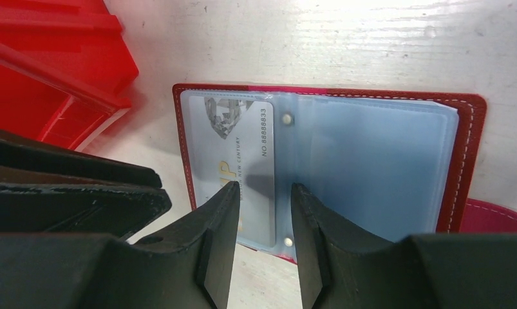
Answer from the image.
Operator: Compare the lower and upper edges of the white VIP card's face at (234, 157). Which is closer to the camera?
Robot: the upper edge
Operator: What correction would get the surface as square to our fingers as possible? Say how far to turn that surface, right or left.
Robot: turn it 37° right
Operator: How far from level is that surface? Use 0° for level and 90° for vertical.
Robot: 2°
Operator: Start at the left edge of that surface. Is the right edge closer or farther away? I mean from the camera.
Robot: closer
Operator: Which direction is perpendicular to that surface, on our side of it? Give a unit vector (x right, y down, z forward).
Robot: (-0.58, 0.29, -0.76)
